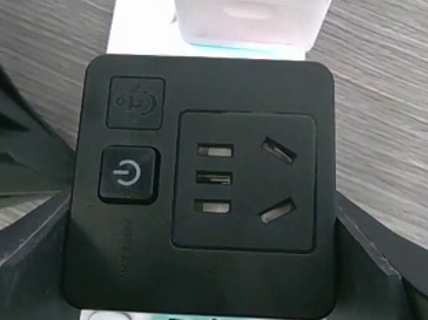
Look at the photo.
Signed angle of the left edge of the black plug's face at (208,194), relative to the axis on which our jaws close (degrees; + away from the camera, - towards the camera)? 1
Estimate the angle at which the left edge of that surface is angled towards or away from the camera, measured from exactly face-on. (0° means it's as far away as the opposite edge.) Away by 2°.
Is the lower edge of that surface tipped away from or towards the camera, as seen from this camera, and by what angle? Towards by 9°.
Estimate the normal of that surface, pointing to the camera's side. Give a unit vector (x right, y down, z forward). x=-0.02, y=-0.22, z=-0.98
